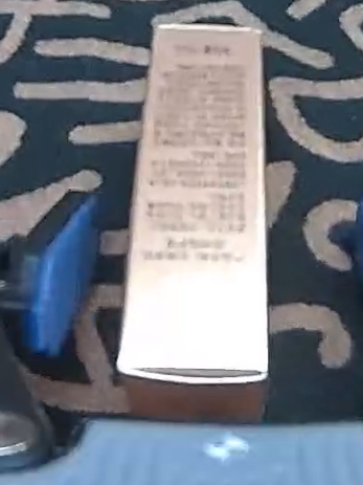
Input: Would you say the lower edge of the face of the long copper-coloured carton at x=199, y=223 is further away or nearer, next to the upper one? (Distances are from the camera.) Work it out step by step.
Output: Normal (right, down, forward): x=0.00, y=-0.48, z=-0.88
Result: nearer
